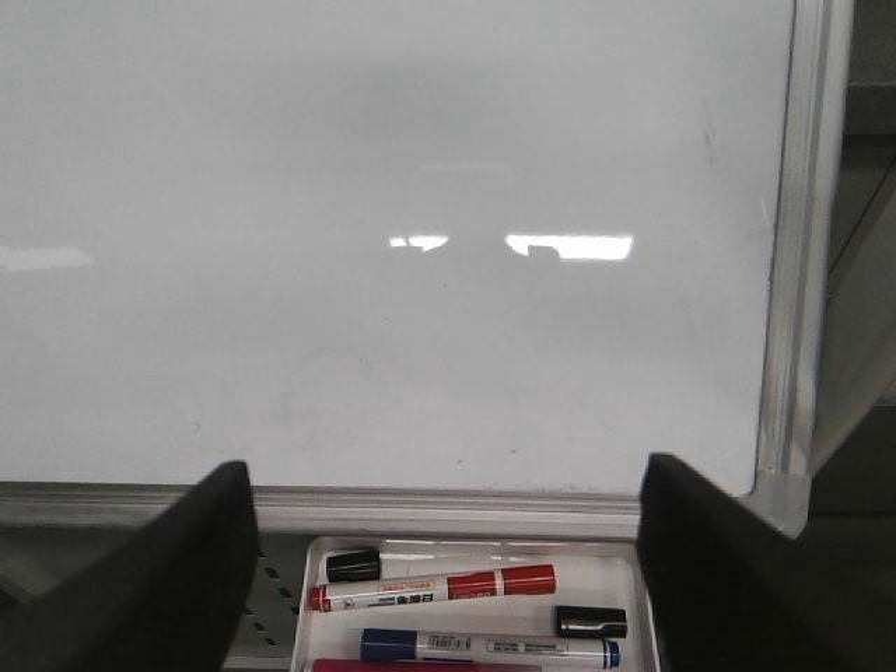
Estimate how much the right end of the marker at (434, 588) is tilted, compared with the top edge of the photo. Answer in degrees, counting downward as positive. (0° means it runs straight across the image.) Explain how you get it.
Ends: right (555, 578); left (310, 599)
Result: -5
